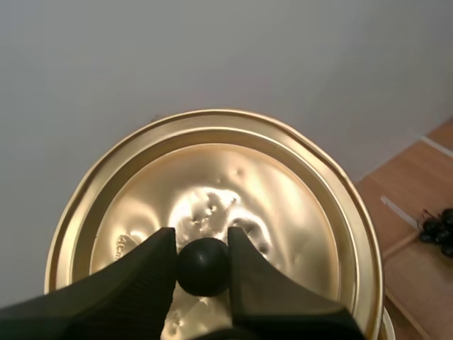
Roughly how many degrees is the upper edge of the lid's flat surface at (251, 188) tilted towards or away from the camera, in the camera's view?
away by 6 deg

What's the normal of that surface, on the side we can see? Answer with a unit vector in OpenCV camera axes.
(-0.07, -0.17, -0.98)

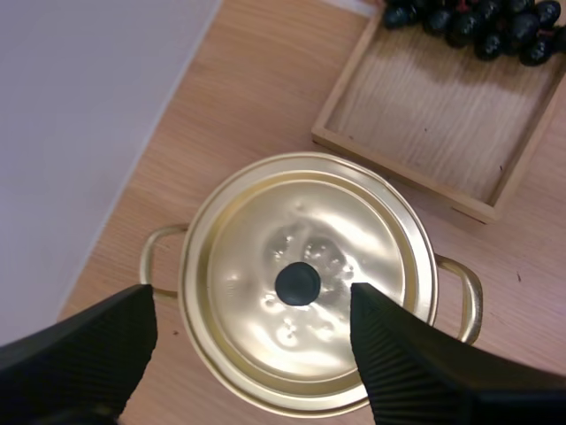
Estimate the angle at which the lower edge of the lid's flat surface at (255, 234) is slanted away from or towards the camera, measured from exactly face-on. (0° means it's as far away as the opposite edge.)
towards by 1 deg

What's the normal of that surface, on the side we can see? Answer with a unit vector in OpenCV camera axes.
(-0.20, -0.08, -0.98)

